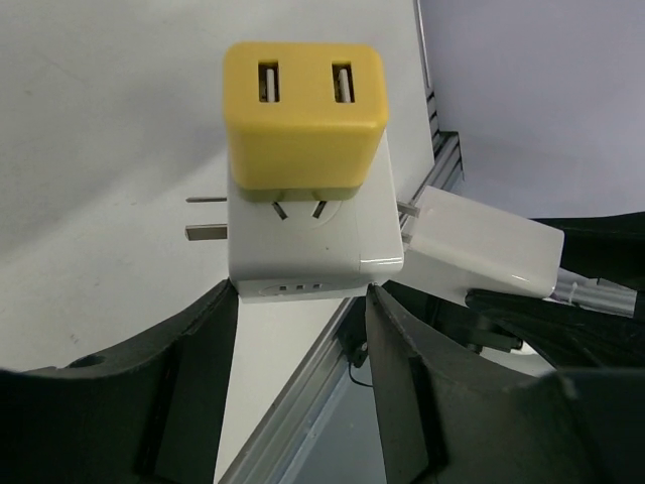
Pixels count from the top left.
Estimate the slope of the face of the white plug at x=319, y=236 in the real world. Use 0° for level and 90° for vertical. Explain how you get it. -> Normal (right, down, forward): (0.11, -0.17, -0.98)
Up: (0.81, 0.15, -0.57)
Result: 52°
